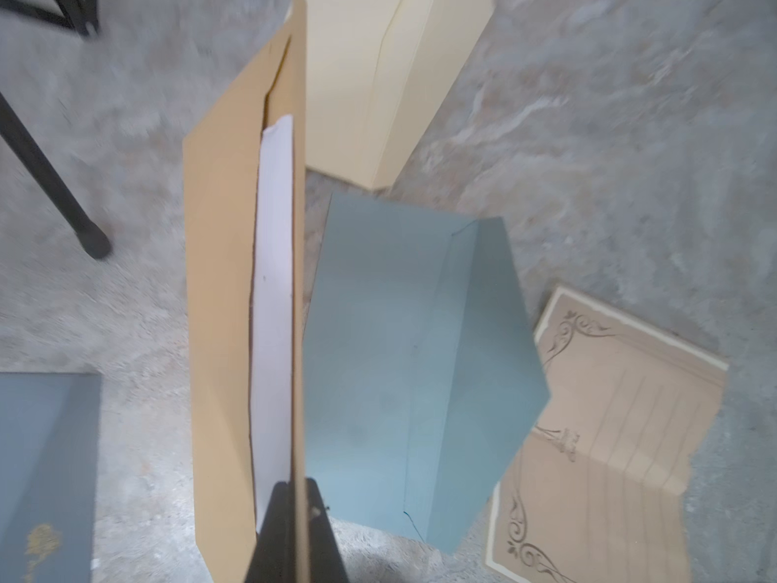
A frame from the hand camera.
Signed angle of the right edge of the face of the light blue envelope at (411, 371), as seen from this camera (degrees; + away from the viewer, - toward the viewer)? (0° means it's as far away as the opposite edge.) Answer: 16
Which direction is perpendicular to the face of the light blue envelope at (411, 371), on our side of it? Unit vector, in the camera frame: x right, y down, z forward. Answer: [0.21, -0.14, -0.97]
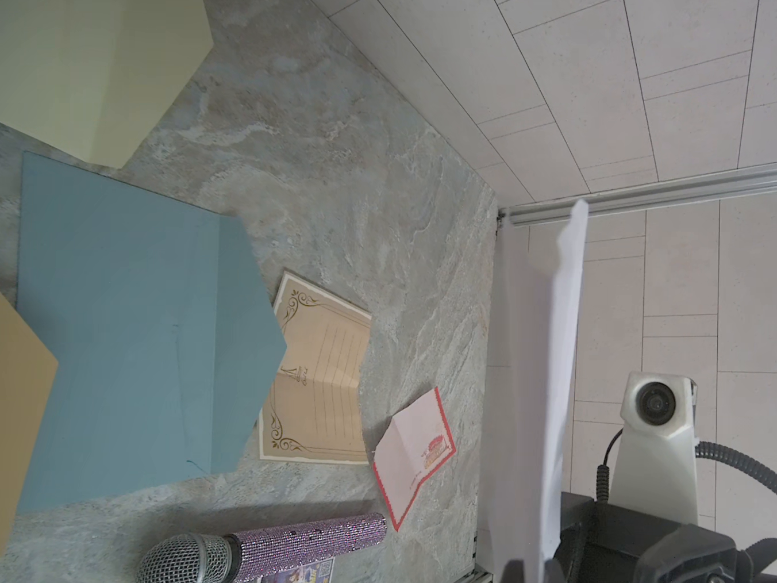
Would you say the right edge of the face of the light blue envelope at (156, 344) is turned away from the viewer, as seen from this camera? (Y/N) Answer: Y
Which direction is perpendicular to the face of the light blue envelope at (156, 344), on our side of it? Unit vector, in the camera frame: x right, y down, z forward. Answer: [0.71, -0.05, -0.70]
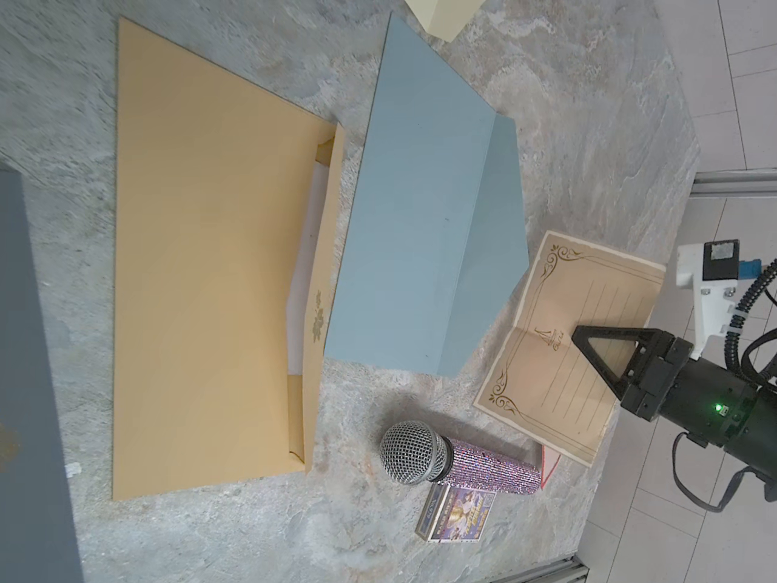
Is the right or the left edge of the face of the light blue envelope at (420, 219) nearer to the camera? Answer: the left edge
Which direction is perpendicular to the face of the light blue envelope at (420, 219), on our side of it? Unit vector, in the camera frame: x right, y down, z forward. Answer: [0.53, 0.12, -0.84]
